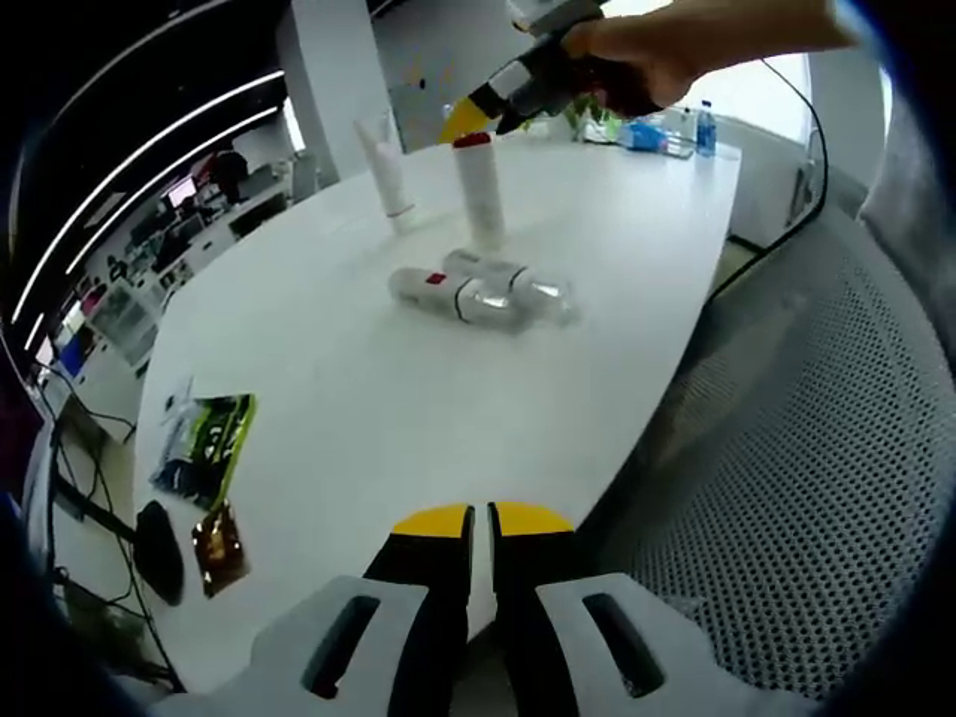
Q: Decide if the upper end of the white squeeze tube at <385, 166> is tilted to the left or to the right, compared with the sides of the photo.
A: Left.
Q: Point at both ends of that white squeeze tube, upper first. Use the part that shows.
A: <371, 116> and <400, 217>
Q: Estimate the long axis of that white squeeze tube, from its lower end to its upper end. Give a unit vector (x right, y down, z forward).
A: [-0.17, -0.69, -0.70]
